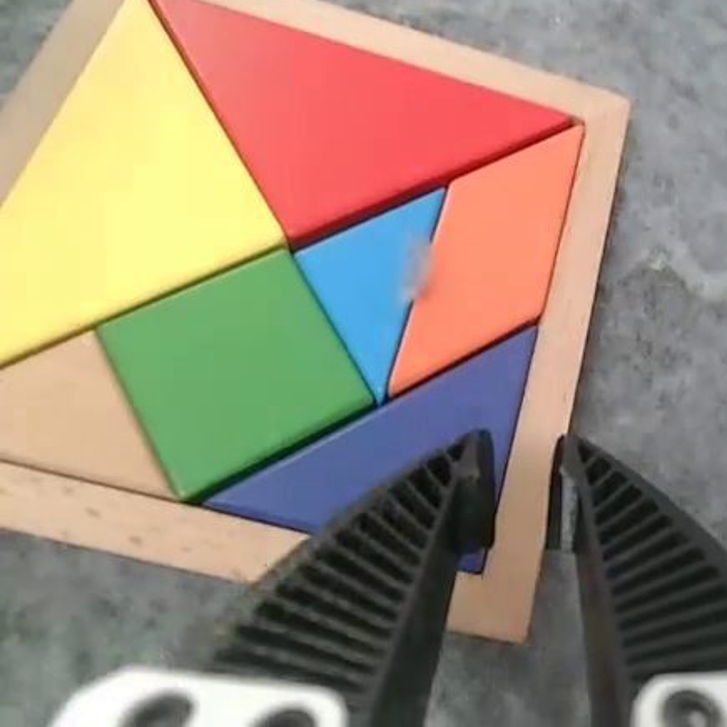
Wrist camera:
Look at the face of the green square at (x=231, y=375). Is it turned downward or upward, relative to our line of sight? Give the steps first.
Normal (right, down, forward): (-0.03, -0.28, -0.96)
Result: Up
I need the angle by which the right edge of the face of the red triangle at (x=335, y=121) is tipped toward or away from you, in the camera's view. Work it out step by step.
Normal (right, down, forward): (-0.03, -0.33, -0.95)
Result: 3° toward
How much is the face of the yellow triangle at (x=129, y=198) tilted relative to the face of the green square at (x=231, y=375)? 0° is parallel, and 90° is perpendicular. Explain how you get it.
Normal (right, down, forward): (-0.05, -0.34, -0.94)
Other normal: (-0.03, -0.28, -0.96)
Result: 4°
